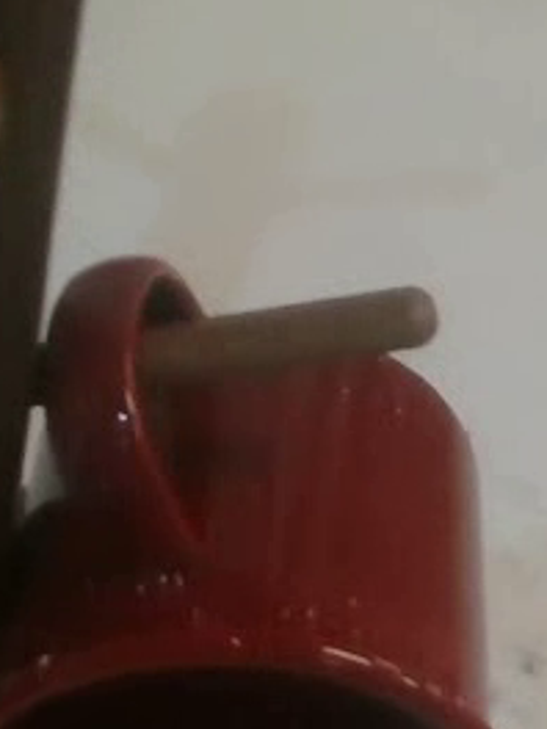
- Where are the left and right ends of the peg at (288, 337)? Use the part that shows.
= (136, 359) and (437, 314)
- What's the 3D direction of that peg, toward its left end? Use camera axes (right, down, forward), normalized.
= (-0.94, 0.15, 0.31)
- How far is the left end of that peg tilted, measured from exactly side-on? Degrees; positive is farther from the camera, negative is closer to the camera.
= 18
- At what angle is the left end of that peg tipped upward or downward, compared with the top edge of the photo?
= down by 9°
